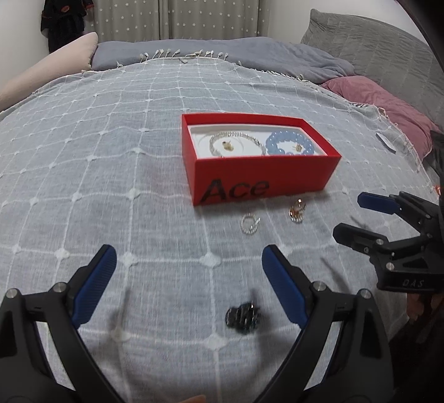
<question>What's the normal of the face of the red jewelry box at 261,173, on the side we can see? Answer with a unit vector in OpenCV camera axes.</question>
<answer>[0.26, 0.76, -0.60]</answer>
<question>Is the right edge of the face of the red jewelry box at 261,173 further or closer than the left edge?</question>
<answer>further</answer>
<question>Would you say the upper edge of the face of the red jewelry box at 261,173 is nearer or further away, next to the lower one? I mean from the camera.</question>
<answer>nearer</answer>
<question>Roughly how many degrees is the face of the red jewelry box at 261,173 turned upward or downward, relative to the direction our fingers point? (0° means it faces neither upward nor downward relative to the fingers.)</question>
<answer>downward by 33°</answer>
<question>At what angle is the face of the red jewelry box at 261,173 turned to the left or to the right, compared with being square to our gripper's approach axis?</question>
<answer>to the right by 9°</answer>
